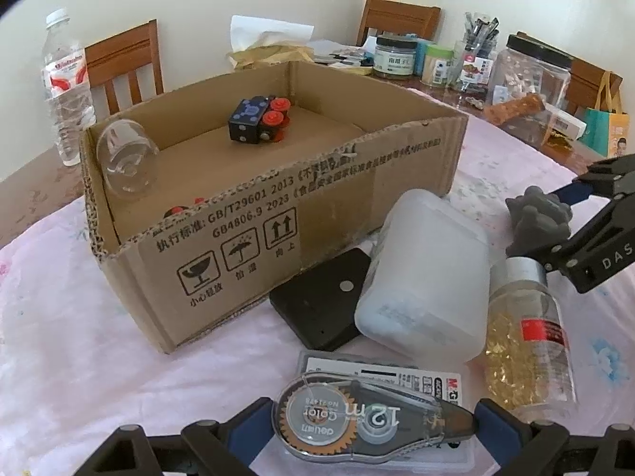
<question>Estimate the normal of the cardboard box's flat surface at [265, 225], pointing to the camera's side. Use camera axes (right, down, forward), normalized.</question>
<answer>x=0.61, y=0.50, z=-0.61</answer>
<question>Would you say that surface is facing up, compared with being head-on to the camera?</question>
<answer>No.</answer>
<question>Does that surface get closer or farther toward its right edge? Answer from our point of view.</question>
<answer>Farther.</answer>
